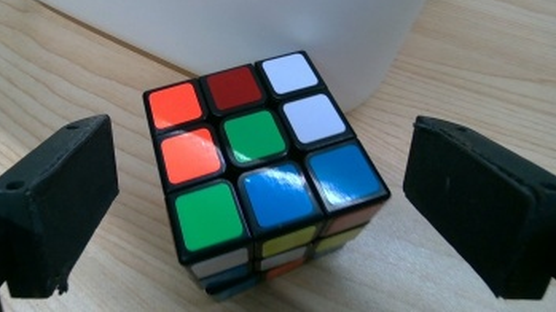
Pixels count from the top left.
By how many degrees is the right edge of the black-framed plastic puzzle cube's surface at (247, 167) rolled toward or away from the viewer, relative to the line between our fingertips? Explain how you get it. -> Normal (right, down, forward): (0.06, -0.47, -0.88)
Line between the fingertips: (0.99, 0.00, 0.14)
Result: 3° toward the viewer
